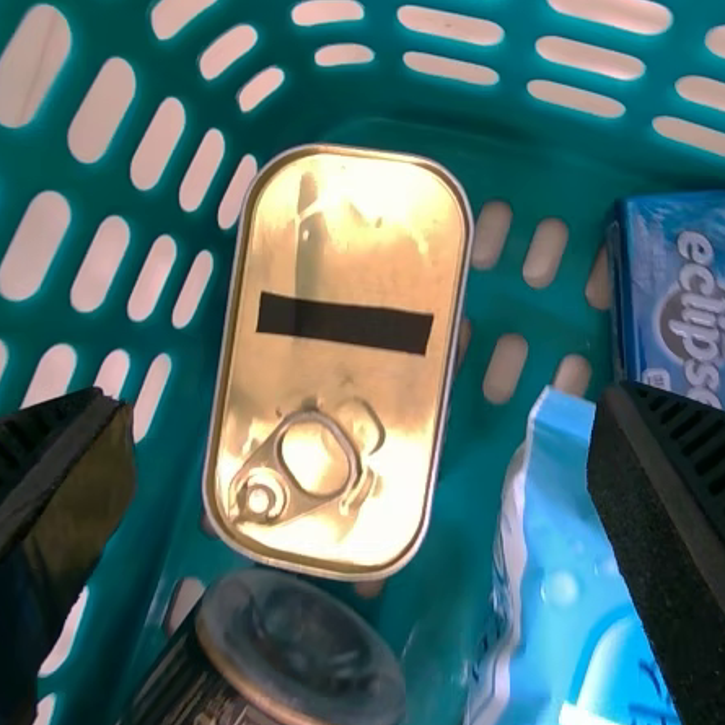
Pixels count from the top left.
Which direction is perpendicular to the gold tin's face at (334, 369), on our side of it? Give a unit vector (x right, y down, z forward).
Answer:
x=-0.16, y=0.03, z=-0.99
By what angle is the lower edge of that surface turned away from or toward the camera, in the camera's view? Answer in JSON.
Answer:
{"direction": "away", "degrees": 2}
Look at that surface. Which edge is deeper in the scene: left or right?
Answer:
Left
